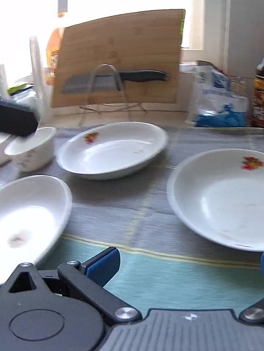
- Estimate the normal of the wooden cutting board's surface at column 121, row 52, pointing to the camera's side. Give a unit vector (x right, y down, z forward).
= (-0.36, 0.21, -0.91)
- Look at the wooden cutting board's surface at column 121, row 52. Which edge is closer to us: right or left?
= right
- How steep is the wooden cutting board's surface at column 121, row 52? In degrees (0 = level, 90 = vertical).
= 68°
